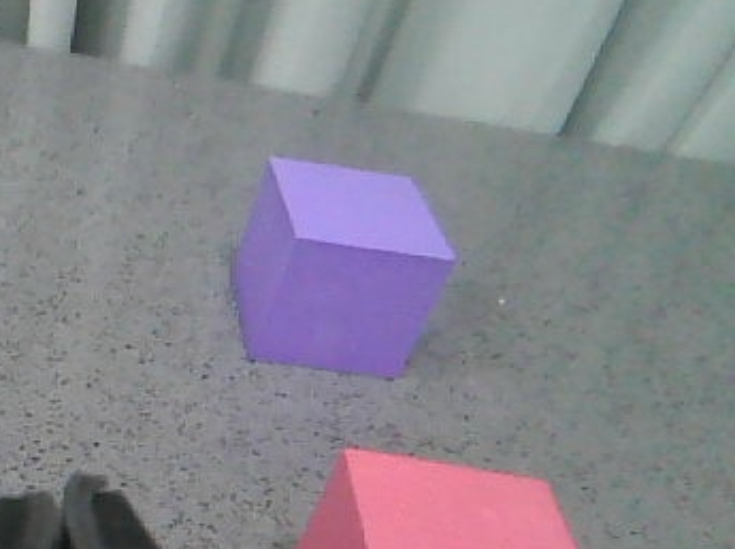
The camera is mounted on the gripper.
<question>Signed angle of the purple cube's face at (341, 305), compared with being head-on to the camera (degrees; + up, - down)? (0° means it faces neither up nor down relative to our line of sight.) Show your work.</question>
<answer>Normal (right, down, forward): (0.22, 0.58, -0.79)
Result: -38</answer>
